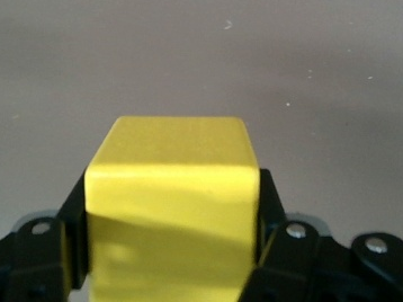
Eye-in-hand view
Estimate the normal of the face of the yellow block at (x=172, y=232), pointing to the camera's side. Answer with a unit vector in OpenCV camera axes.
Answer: [0.03, 0.37, -0.93]
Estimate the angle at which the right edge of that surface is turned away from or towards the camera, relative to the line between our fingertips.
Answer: away by 2 deg
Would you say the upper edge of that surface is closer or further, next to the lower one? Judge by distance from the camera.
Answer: closer
